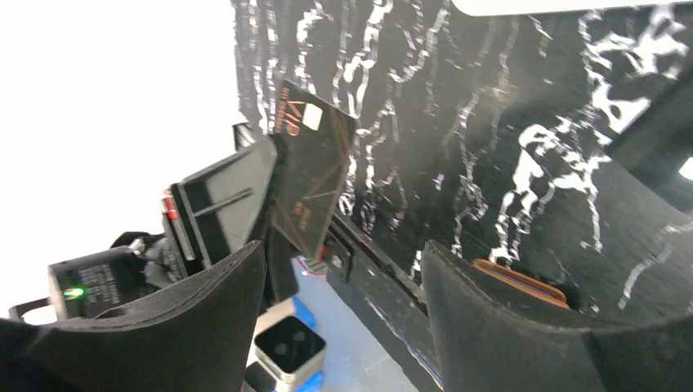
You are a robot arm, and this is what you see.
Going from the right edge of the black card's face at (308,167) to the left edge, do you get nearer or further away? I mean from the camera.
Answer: further away
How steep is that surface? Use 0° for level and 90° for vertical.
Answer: 18 deg
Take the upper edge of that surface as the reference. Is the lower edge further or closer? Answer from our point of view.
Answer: further
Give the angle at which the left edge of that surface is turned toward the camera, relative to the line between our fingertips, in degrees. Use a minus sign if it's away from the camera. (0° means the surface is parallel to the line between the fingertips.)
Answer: -38
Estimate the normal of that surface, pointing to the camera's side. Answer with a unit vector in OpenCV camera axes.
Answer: (-0.60, 0.27, -0.76)
